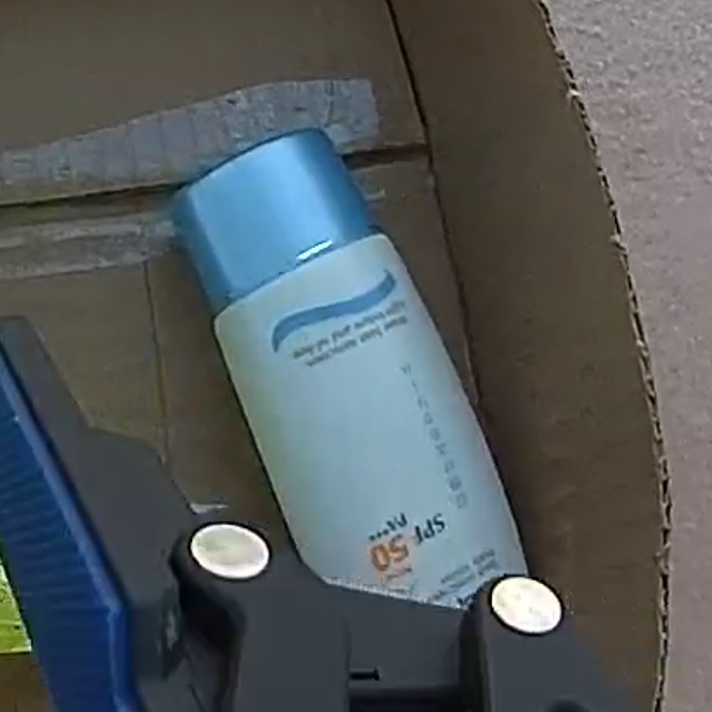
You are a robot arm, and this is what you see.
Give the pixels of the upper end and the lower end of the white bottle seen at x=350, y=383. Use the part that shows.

x=239, y=152 and x=442, y=618

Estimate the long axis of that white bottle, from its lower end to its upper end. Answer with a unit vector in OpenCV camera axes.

x=-0.45, y=-0.88, z=0.13

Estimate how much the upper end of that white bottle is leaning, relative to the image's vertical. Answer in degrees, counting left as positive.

24

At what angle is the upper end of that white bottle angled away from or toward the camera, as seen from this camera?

away from the camera by 7 deg

